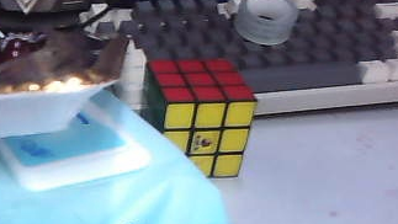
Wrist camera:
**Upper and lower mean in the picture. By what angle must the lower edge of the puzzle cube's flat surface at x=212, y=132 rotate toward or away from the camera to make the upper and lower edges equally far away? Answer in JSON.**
{"turn": "toward", "degrees": 31}

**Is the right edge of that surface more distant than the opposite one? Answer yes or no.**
yes

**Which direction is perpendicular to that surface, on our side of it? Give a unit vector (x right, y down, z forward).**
(0.19, 0.48, -0.86)

